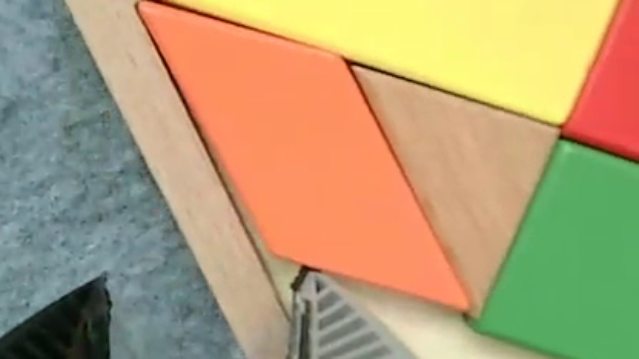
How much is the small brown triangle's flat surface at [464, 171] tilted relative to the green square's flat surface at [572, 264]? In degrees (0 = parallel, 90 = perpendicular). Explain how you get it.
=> Normal (right, down, forward): [0.11, 0.23, -0.97]
Other normal: [0.10, 0.19, -0.98]
Result: 3 deg
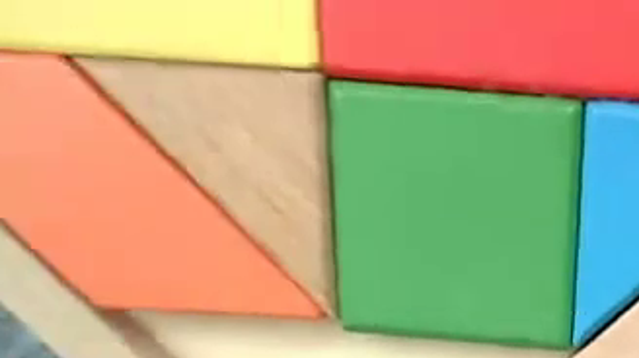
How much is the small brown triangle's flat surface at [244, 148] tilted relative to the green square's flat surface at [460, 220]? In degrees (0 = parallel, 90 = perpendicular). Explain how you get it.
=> Normal (right, down, forward): [-0.35, 0.08, -0.93]
Other normal: [-0.35, 0.07, -0.93]
Result: 1 deg
